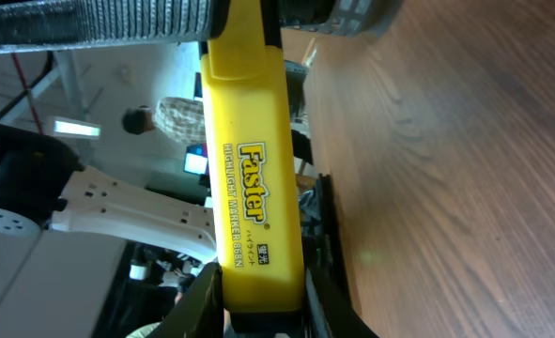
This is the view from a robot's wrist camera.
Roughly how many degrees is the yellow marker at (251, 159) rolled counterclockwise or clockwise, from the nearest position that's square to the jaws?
counterclockwise by 7°
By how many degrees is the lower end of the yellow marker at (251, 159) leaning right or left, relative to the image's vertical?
right by 6°
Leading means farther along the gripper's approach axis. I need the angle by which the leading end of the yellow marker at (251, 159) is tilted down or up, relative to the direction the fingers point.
up by 66°
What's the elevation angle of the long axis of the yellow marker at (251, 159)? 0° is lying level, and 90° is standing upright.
16°
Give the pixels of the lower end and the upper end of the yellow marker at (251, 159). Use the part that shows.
(266, 314) and (235, 0)
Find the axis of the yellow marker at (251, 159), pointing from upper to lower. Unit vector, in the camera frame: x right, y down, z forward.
(0.10, 0.99, 0.01)
